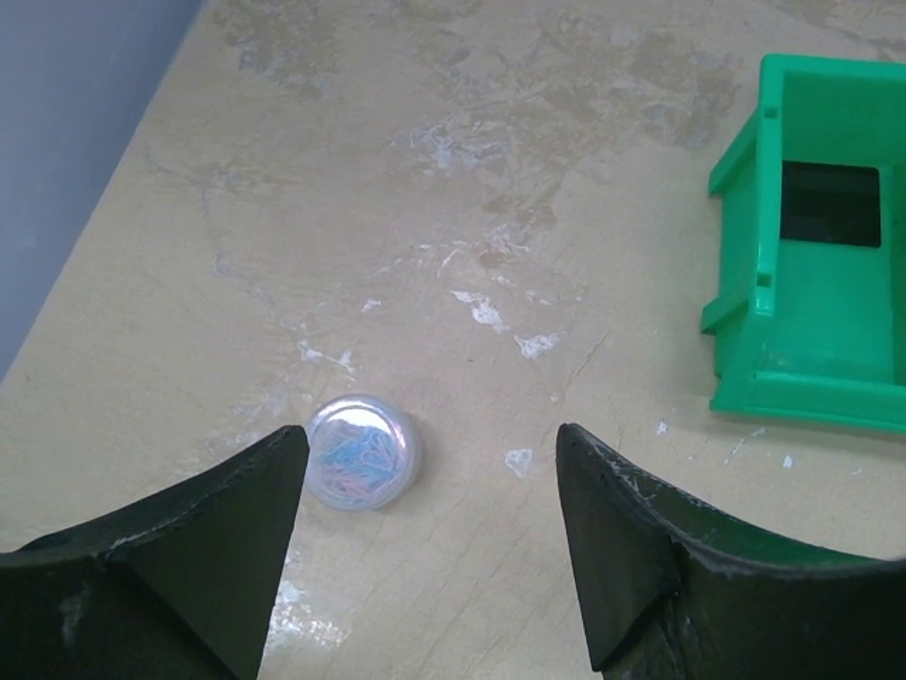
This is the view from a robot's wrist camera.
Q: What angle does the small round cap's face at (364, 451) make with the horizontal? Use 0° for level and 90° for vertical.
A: 5°
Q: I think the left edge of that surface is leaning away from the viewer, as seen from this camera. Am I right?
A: yes
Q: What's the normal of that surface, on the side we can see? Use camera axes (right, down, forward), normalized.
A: [-0.09, -0.15, -0.99]
